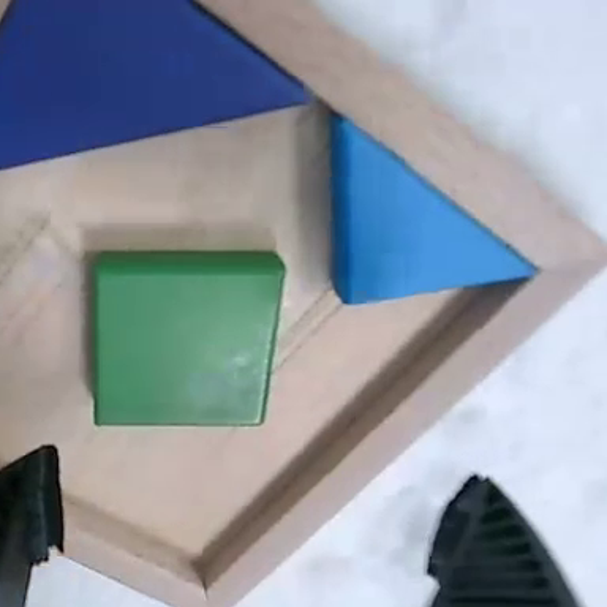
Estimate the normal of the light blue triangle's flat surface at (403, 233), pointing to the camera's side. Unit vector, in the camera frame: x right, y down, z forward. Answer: x=0.23, y=0.35, z=-0.91
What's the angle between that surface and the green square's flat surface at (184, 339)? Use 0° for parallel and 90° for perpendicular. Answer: 6 degrees
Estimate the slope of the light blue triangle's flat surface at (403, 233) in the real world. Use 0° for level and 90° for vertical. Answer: 4 degrees
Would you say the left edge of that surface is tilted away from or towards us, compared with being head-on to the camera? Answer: towards us
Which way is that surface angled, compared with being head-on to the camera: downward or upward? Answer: downward
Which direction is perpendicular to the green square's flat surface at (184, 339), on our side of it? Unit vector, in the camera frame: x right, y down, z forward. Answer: x=0.20, y=0.44, z=-0.87
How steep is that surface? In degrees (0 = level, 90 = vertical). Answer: 3 degrees
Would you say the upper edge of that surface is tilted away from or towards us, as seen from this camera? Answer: towards us
